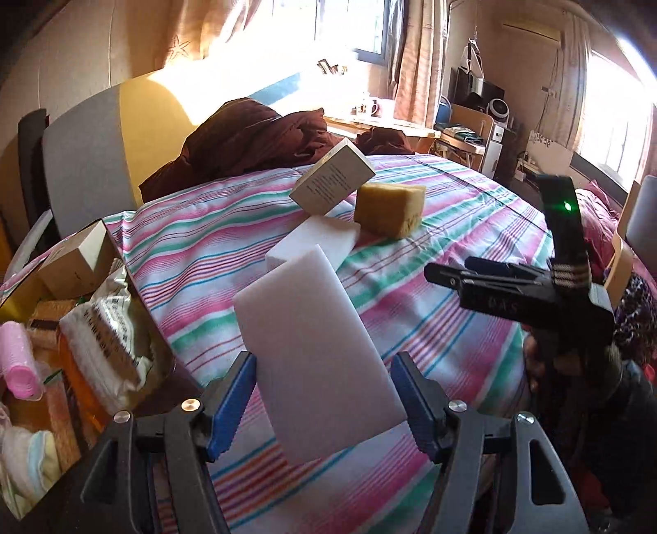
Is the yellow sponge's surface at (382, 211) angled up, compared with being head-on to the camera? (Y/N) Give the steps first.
Normal (right, down, forward): x=-0.60, y=0.36, z=-0.71
Result: N
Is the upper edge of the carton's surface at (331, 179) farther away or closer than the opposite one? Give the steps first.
Normal (right, down, forward): x=-0.05, y=0.61, z=-0.79
Result: closer
